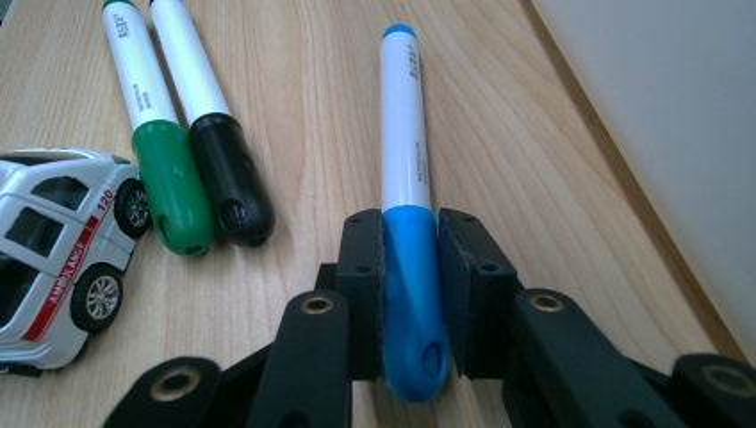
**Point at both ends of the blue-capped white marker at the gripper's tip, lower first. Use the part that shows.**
(x=419, y=400) and (x=396, y=24)

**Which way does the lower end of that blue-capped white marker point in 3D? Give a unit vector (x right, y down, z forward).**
x=0.01, y=0.87, z=-0.49

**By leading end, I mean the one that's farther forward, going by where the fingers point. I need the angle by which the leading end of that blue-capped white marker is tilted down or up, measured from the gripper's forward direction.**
43 degrees up

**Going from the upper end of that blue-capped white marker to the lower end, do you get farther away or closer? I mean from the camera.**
Closer

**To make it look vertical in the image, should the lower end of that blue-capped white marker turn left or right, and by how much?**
Turn it 3 degrees left

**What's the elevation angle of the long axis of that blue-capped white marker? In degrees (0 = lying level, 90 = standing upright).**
1 degree

